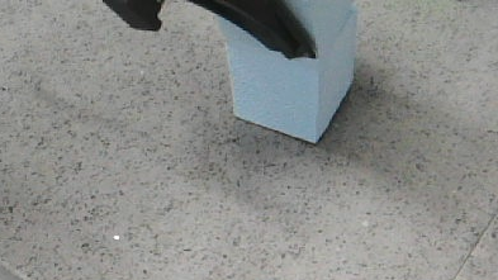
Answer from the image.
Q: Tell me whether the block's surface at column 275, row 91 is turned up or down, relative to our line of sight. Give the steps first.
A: Normal (right, down, forward): (-0.48, 0.67, -0.56)
Result: Down
